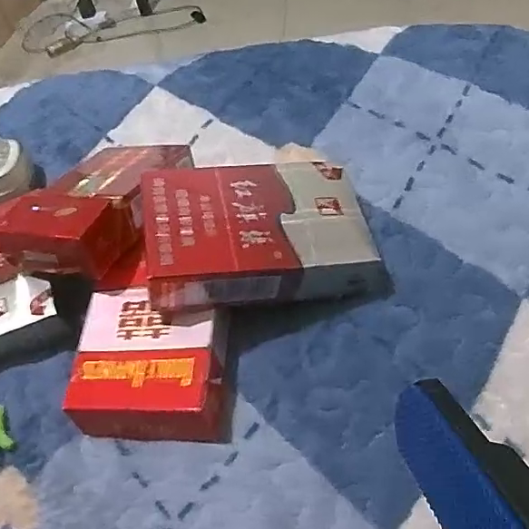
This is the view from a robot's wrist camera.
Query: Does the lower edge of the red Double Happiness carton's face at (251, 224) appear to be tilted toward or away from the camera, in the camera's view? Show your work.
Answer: Normal (right, down, forward): x=0.08, y=-0.71, z=-0.70
Result: toward
